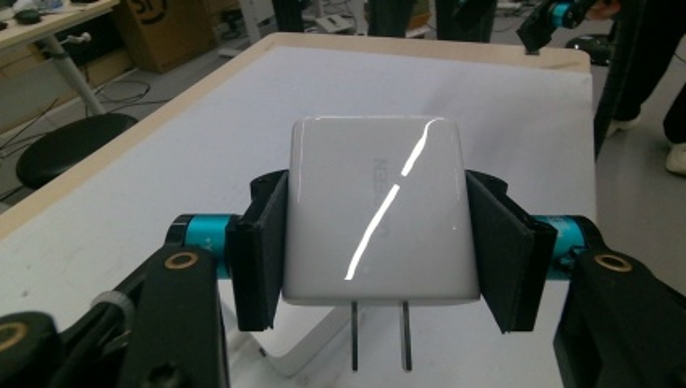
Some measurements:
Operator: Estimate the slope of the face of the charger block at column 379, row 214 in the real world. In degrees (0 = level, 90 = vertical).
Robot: 26 deg
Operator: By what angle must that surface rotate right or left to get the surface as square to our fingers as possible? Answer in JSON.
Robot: {"turn": "none", "degrees": 0}
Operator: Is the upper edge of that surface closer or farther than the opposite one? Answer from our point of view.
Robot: farther
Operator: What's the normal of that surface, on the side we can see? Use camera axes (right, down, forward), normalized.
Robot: (0.00, -0.37, -0.93)
